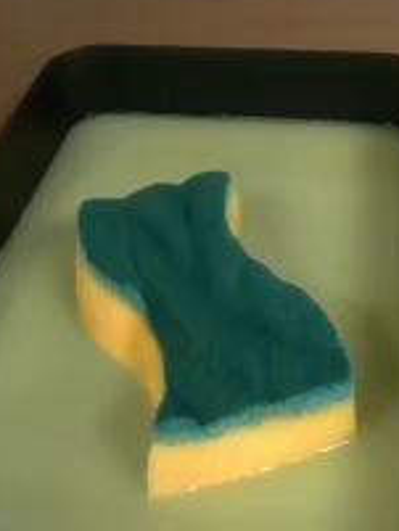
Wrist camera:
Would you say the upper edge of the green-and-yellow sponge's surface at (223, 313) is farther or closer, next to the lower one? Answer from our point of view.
Farther
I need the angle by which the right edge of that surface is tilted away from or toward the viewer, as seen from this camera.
Toward the viewer by 2 deg
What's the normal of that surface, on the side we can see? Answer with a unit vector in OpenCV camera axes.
x=-0.04, y=-0.72, z=-0.69
